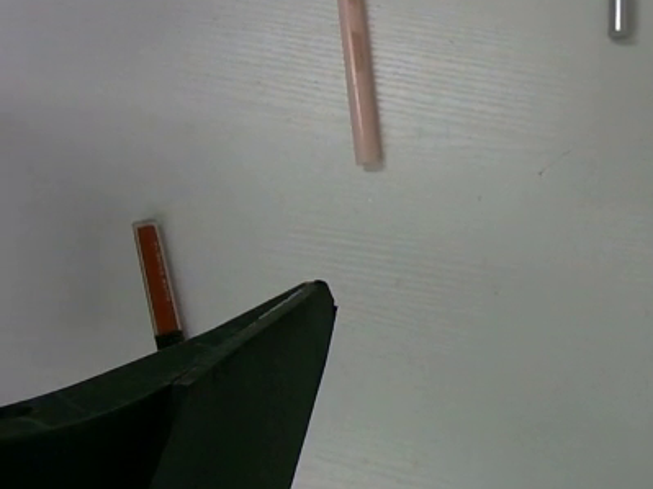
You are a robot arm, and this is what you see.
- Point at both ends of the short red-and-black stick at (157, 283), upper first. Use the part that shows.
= (144, 220) and (171, 345)
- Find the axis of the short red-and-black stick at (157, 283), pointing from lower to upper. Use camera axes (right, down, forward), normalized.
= x=-0.24, y=-0.96, z=0.16
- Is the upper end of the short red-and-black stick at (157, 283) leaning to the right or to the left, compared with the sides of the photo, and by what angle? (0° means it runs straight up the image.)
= 12° left.
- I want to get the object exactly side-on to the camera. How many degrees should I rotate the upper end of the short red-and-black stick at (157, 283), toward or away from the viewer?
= Turn it 9° toward the viewer.
